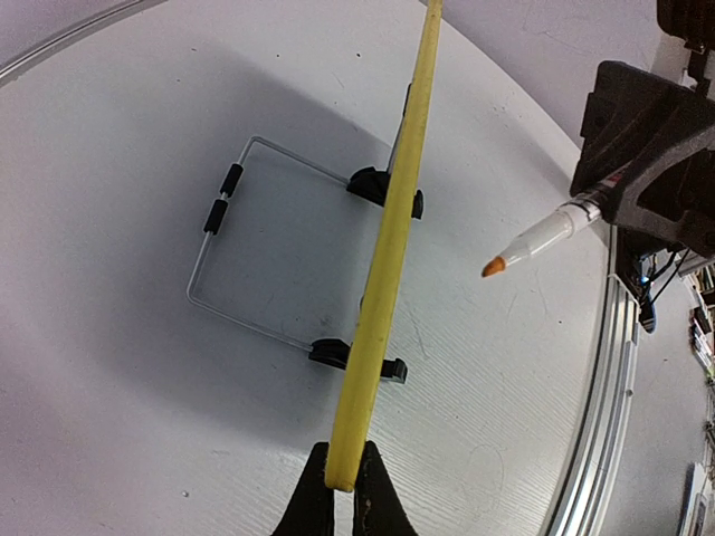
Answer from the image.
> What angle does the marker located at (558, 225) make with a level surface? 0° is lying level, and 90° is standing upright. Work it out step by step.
Ends: right (631, 170); left (482, 277)
Axis, left to right (right, down, forward): [0.85, -0.46, 0.23]
Up: [0.41, -0.35, -0.84]
Result: 19°
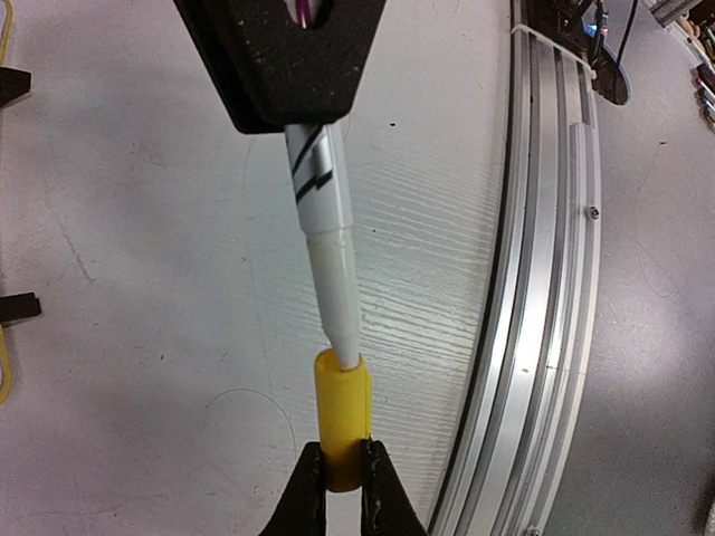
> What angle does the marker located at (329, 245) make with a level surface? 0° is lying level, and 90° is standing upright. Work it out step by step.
Ends: lower (349, 369); upper (310, 121)
Axis, upper to lower (right, down, forward): [0.13, 0.94, 0.30]
Up: [0.22, -0.15, -0.96]
Result: 24°
